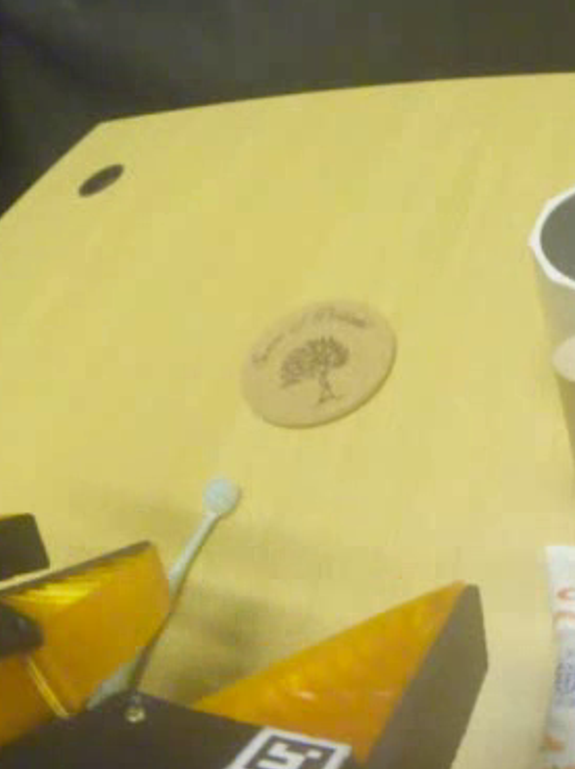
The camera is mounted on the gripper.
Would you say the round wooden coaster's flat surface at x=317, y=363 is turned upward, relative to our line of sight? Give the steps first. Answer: Normal (right, down, forward): x=-0.40, y=-0.57, z=-0.72
Result: Yep
